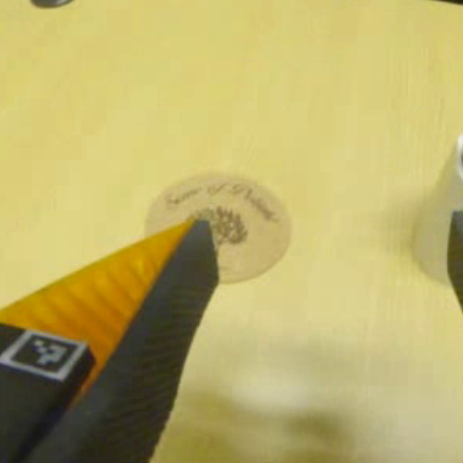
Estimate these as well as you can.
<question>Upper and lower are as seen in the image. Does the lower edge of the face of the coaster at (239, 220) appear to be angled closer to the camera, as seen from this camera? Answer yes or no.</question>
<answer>Yes.</answer>
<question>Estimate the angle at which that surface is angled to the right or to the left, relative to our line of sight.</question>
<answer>1 degree right.</answer>
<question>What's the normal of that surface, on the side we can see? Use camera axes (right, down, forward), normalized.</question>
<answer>[0.01, -0.47, -0.88]</answer>
